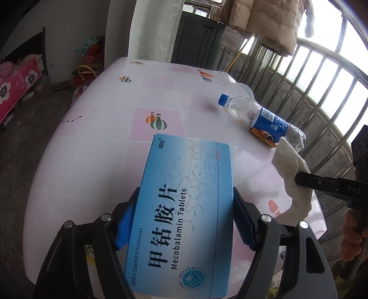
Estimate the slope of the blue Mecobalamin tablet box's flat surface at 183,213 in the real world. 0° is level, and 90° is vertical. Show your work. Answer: Normal (right, down, forward): (0.09, -0.61, -0.79)
Up: (0.23, -0.65, -0.72)
Result: 9°
